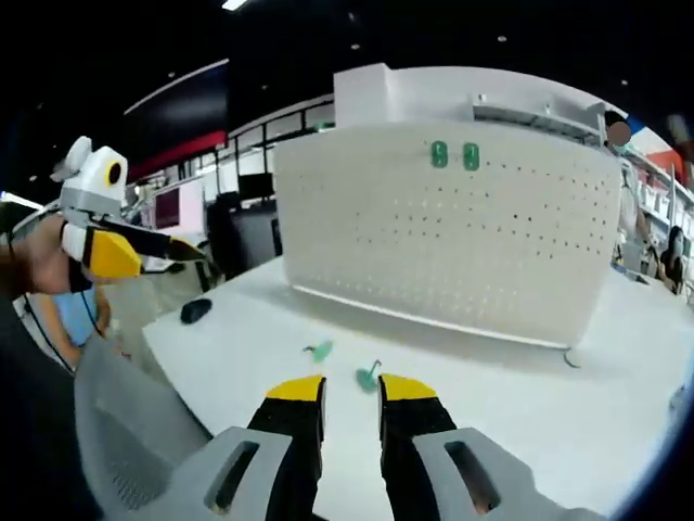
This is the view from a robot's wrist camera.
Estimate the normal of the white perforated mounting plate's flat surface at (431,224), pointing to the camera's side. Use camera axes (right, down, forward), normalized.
(-0.51, 0.33, -0.80)
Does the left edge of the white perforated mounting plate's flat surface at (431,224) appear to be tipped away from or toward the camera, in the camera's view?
away
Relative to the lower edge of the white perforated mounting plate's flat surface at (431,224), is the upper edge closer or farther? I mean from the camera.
closer
